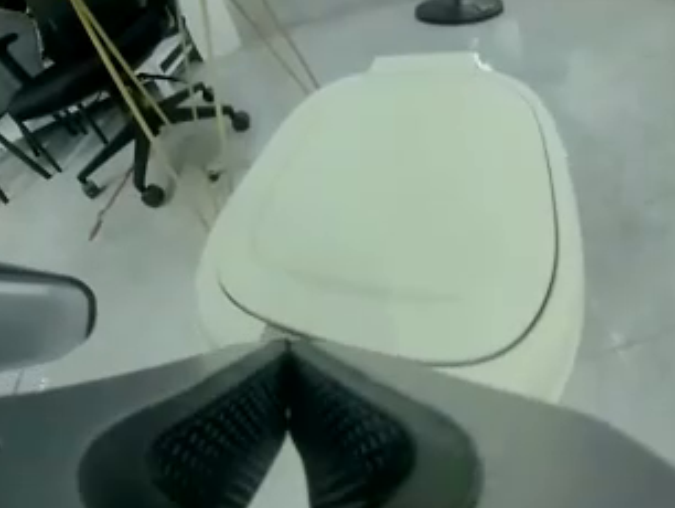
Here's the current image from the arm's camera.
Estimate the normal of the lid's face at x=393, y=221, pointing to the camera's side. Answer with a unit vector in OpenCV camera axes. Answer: (-0.20, -0.50, -0.84)
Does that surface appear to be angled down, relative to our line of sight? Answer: Nope.
